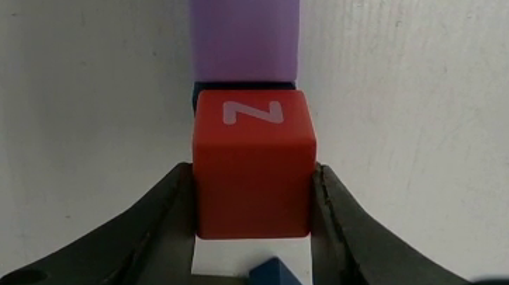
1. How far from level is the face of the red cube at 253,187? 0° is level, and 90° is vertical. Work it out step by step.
Normal (right, down, forward): [0.03, 0.46, -0.89]
Up: [0.02, 0.52, -0.86]
Result: 4°
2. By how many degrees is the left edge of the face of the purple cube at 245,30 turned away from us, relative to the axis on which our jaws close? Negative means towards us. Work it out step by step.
Normal (right, down, forward): [0.02, 0.50, -0.86]
Line between the fingertips: [1.00, 0.01, -0.04]
Result: -3
